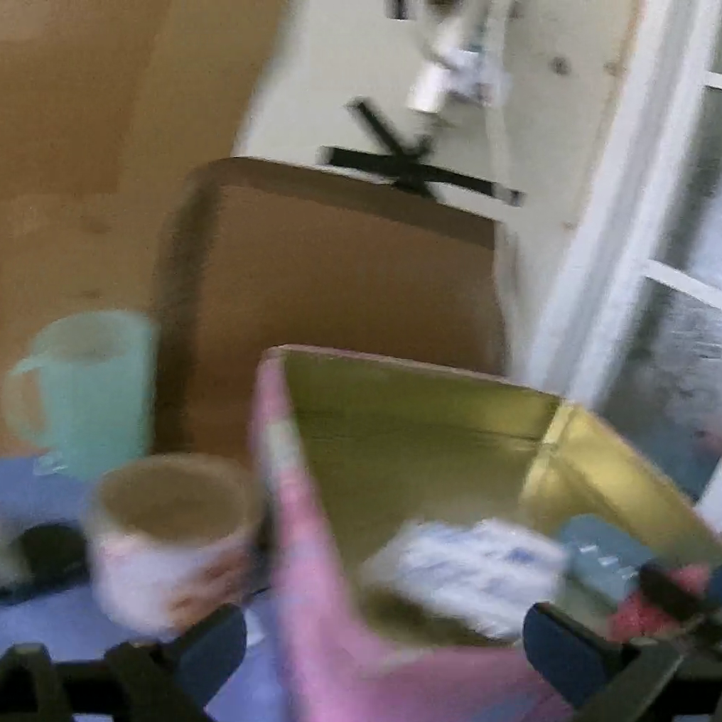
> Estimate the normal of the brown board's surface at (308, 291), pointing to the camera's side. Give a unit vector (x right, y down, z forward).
(0.46, 0.27, -0.84)
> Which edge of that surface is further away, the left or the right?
Right.
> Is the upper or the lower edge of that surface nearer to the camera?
Upper.
